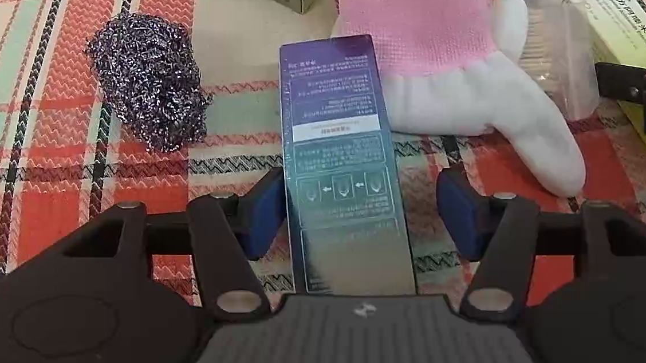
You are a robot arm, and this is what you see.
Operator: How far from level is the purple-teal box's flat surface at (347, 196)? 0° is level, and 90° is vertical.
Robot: 10°.
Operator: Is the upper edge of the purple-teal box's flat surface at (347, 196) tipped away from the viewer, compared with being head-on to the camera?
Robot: Yes.
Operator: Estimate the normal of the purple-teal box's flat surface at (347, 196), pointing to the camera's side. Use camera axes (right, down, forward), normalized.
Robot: x=-0.11, y=-0.28, z=-0.95
